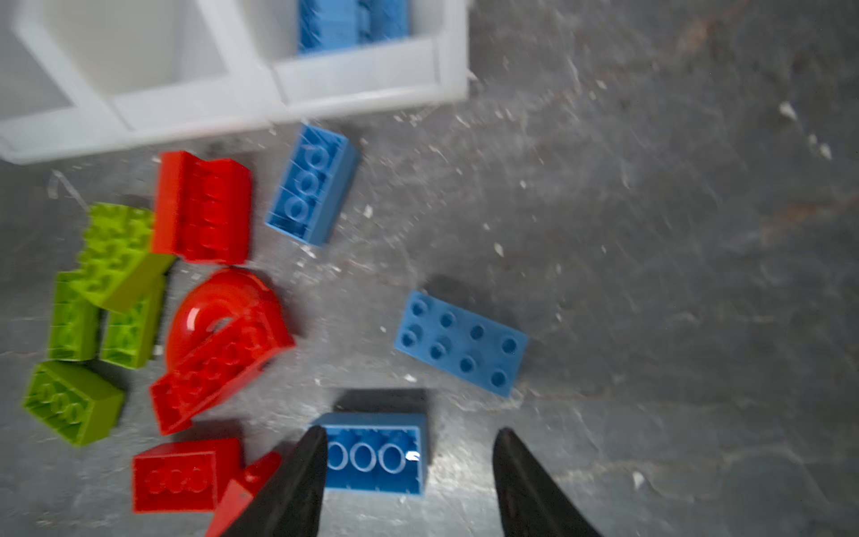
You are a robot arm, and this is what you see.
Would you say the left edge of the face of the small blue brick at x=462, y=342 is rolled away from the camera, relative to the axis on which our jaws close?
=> Yes
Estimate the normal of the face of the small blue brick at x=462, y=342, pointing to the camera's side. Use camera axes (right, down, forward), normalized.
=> [-0.20, -0.14, -0.97]
